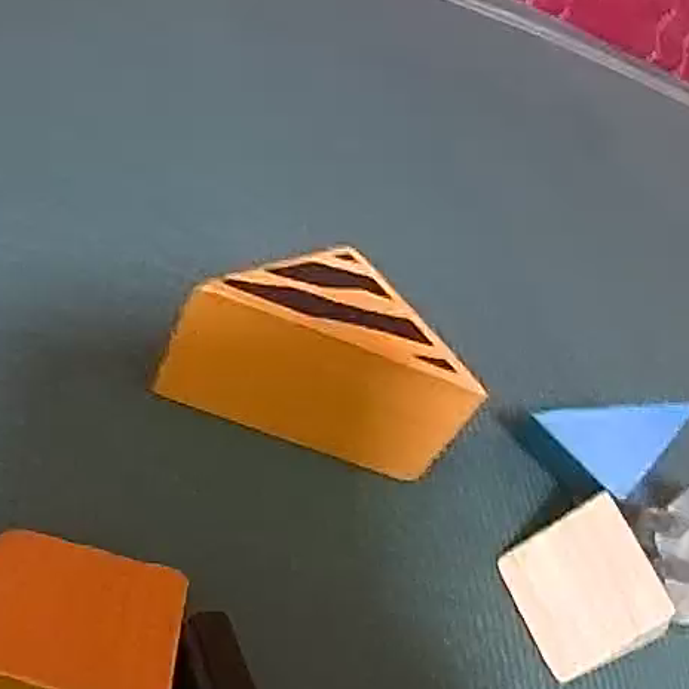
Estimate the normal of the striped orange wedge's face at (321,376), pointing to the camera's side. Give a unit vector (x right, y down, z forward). [0.01, 0.62, -0.79]
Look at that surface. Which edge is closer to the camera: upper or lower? upper
